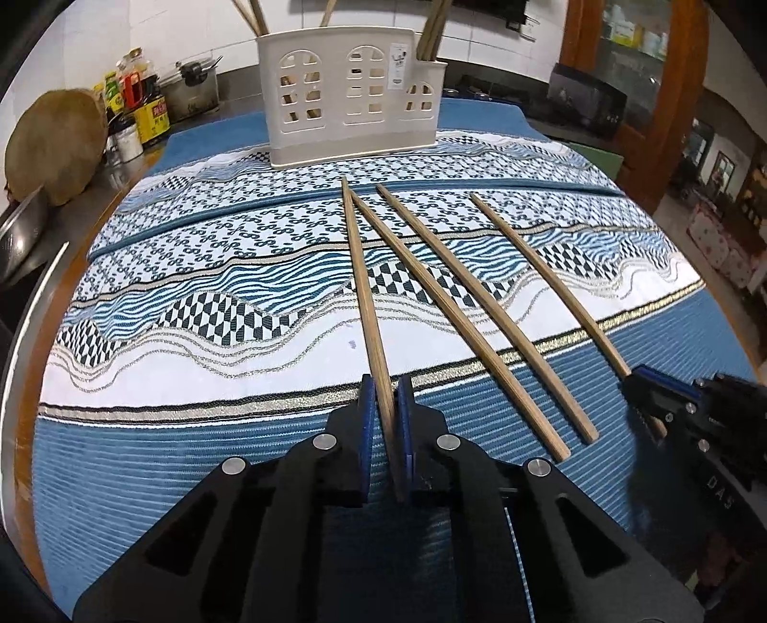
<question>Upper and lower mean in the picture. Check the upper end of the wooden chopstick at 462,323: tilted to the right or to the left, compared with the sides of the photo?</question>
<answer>left</answer>
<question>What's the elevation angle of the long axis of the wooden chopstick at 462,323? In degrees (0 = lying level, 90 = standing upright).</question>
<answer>1 deg</answer>
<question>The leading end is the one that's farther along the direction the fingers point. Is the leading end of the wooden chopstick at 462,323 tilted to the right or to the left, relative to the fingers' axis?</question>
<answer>left</answer>
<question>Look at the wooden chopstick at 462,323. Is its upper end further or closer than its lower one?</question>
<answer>further</answer>
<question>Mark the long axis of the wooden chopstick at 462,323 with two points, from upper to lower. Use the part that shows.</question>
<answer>348,192 and 564,459</answer>
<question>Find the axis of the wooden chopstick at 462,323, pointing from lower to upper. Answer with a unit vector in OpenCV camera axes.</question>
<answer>x=-0.47, y=-0.70, z=0.53</answer>
